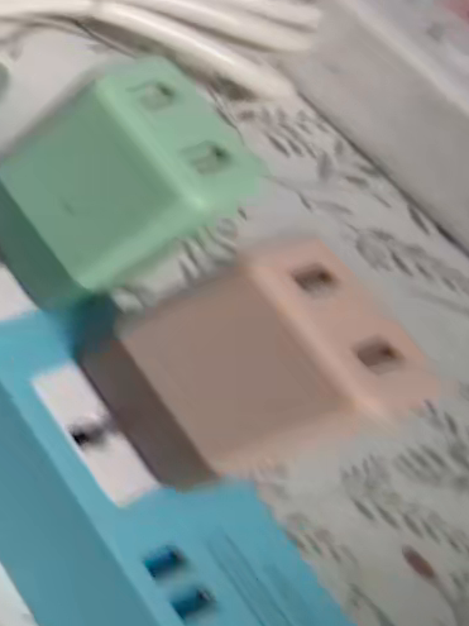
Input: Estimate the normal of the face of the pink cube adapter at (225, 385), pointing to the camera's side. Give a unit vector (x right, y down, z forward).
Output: (-0.48, 0.20, -0.86)
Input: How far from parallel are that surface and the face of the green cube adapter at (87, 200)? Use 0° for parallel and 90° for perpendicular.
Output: 4°
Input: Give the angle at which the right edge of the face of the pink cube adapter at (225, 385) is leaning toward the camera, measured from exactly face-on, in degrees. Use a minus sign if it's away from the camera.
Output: 30
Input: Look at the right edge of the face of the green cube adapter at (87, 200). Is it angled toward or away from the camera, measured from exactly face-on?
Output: Toward the camera
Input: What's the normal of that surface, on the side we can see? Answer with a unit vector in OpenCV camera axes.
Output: (-0.46, 0.26, -0.85)
